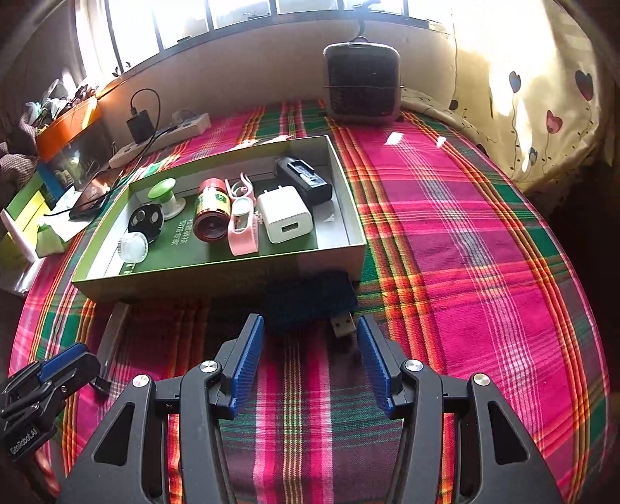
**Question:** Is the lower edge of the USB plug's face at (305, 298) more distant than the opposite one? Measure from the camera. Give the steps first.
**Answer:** Normal (right, down, forward): (-0.15, -0.49, -0.86)
Result: No.

